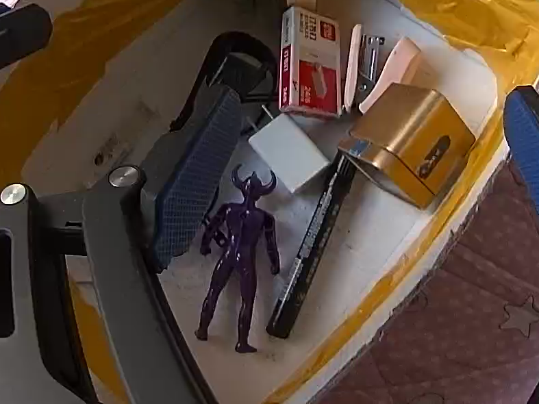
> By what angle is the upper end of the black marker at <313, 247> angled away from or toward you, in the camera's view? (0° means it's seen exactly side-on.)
toward by 4°
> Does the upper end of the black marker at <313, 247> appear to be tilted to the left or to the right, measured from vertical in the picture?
right
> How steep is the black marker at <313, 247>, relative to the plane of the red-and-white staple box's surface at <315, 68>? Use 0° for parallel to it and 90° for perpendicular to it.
13°
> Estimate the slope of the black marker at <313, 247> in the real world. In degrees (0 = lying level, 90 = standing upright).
0°
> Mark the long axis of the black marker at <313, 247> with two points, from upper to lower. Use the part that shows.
<350, 154> and <275, 337>
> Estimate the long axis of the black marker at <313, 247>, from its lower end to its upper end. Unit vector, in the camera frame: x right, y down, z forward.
[0.40, -0.92, 0.00]
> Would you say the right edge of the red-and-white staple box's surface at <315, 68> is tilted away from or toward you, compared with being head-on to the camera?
away
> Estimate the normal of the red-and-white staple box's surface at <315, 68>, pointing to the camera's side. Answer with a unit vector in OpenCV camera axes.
[0.51, -0.04, -0.86]
